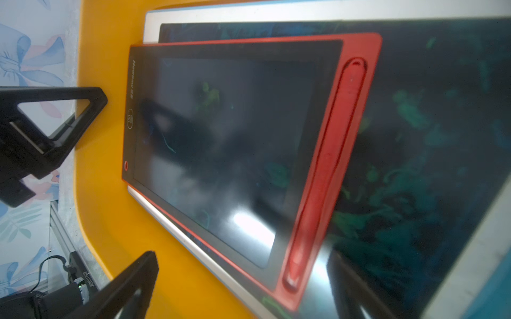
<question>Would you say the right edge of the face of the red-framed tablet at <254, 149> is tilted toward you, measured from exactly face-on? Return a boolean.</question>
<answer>true</answer>
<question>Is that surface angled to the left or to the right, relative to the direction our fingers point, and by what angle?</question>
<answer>36 deg to the left</answer>
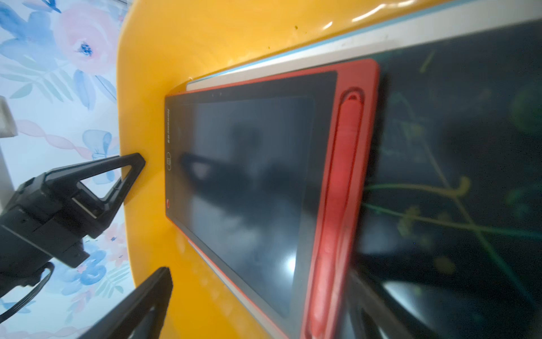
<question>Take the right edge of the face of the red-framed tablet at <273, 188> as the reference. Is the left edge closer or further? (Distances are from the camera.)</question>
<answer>further</answer>
